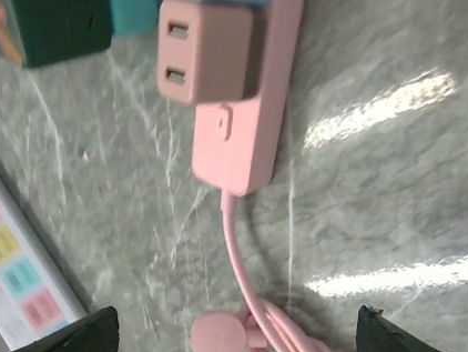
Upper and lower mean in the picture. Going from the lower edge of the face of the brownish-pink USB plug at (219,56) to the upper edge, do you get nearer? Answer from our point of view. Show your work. Normal (right, down, forward): [0.70, 0.34, -0.63]
Result: Yes
